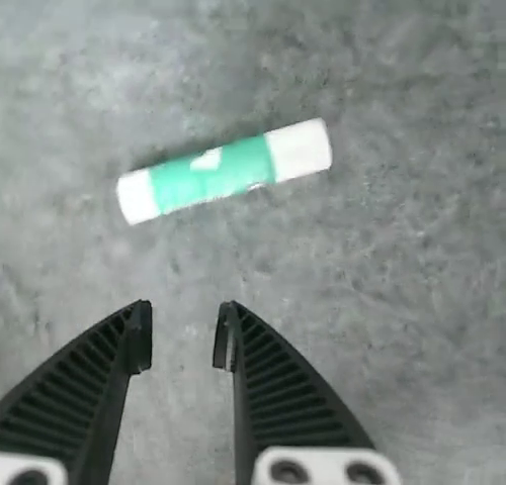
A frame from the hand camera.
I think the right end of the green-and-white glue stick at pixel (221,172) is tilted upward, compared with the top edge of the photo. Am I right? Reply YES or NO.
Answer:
YES
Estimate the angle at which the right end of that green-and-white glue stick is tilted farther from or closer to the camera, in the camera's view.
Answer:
Closer by 3°.
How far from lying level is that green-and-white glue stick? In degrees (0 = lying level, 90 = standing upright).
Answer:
0°.
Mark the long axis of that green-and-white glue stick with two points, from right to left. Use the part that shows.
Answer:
(329,140) and (118,201)
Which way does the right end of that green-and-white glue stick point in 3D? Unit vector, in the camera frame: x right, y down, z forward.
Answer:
x=0.97, y=-0.26, z=-0.02
